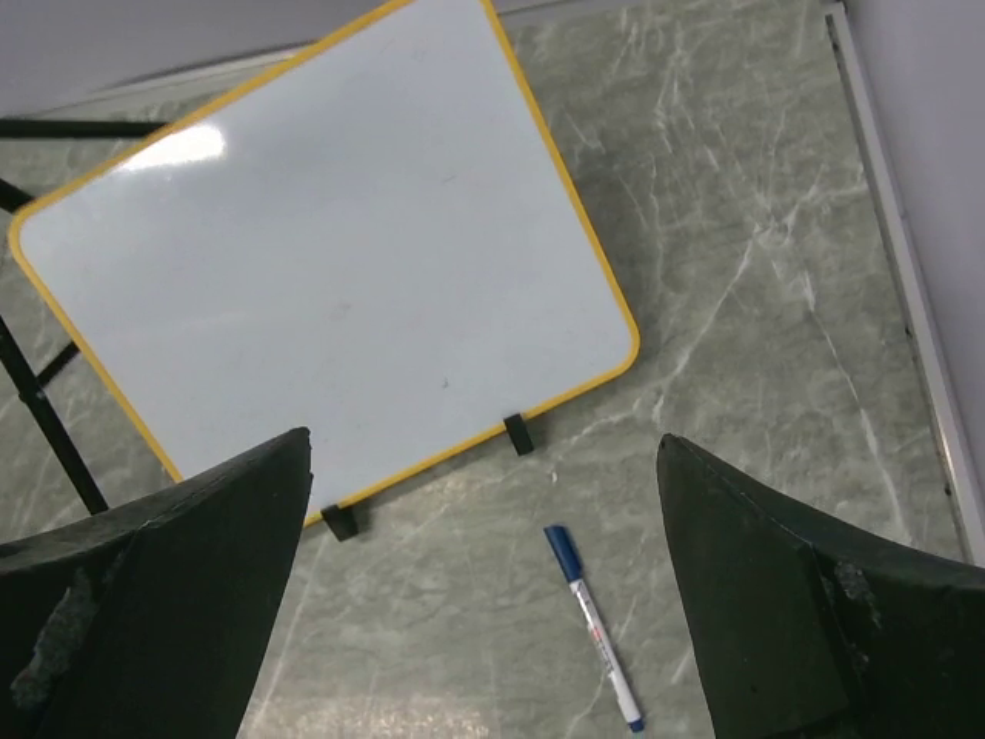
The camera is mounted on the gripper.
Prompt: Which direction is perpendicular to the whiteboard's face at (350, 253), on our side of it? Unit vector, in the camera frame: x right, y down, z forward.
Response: x=0.02, y=0.28, z=-0.96

